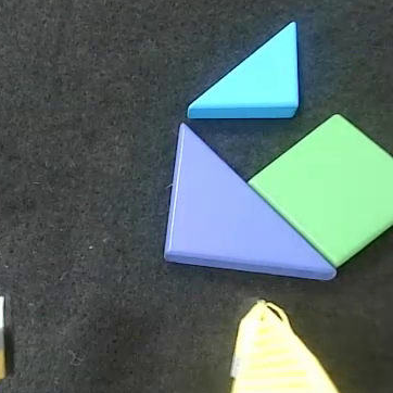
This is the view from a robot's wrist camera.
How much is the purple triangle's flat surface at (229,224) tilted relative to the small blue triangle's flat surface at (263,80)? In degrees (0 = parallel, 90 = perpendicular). 1 degree
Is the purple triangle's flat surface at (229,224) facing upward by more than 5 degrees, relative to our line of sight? yes
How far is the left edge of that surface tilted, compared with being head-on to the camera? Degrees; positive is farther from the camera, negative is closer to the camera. -8
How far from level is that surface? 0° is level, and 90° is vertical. 1 degree
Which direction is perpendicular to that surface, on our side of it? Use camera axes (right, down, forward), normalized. [0.07, -0.39, -0.92]
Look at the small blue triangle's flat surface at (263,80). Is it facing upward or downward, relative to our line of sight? up
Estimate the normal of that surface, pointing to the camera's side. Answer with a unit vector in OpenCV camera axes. [0.05, -0.39, -0.92]
